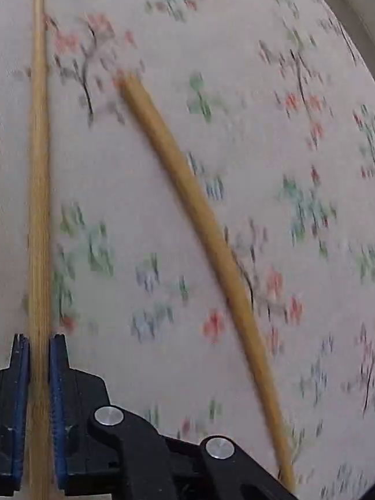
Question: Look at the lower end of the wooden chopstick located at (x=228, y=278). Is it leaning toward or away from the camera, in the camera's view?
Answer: away

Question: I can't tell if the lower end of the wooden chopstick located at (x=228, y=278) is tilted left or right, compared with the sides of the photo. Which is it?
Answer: right

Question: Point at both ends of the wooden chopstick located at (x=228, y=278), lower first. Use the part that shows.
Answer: (x=289, y=493) and (x=123, y=76)

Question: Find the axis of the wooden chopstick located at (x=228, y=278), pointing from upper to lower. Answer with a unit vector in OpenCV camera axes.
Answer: x=0.42, y=0.90, z=0.13

